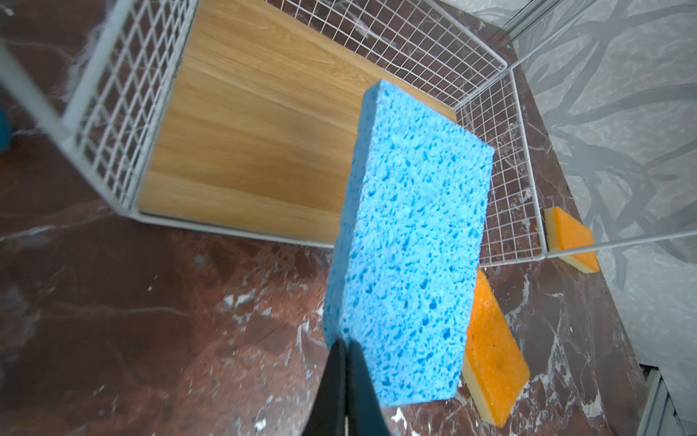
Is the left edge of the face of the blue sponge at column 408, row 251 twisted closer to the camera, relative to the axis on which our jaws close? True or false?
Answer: True
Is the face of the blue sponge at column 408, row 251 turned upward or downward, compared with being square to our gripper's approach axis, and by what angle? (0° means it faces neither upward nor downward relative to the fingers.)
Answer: Upward by 27°
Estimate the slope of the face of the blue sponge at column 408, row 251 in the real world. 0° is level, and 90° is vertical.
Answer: 14°
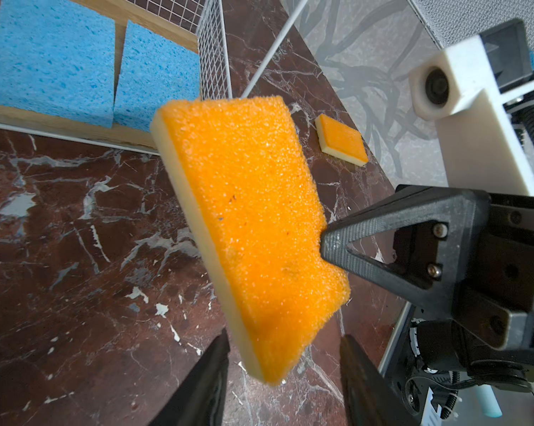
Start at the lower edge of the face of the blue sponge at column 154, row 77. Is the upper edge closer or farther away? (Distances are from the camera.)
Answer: Farther away
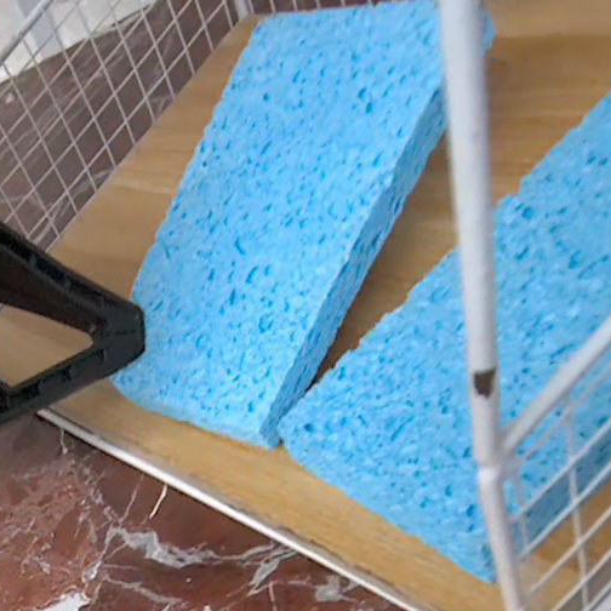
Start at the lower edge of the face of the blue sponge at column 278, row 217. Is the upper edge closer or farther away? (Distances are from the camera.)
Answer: Farther away
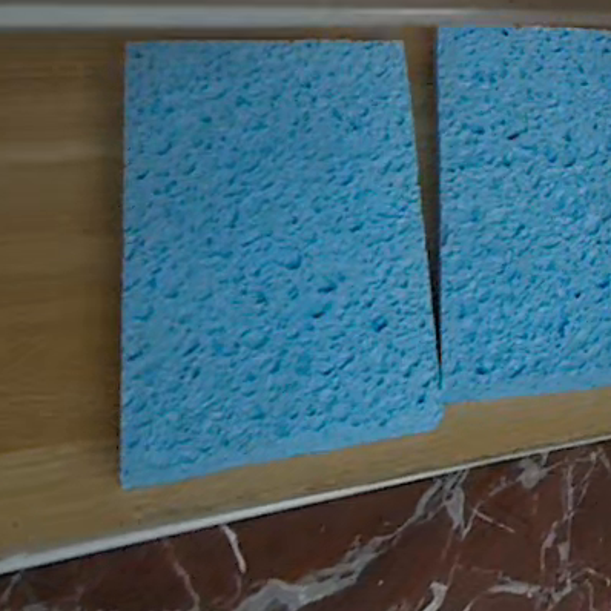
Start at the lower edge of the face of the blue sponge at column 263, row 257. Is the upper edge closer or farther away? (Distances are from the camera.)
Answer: Farther away
